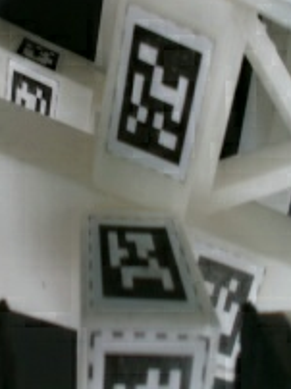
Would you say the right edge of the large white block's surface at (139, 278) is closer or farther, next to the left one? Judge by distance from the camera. Farther
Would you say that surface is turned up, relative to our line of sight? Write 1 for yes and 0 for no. 1
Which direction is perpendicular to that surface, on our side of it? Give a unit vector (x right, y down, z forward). [0.13, -0.90, -0.41]
